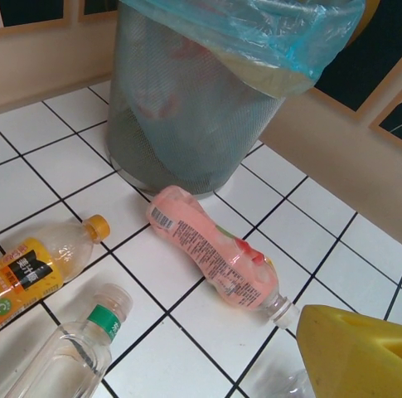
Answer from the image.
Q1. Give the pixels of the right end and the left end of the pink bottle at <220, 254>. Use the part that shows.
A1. <292, 323> and <156, 195>

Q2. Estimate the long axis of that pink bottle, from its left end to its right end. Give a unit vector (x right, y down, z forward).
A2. (0.73, 0.66, -0.19)

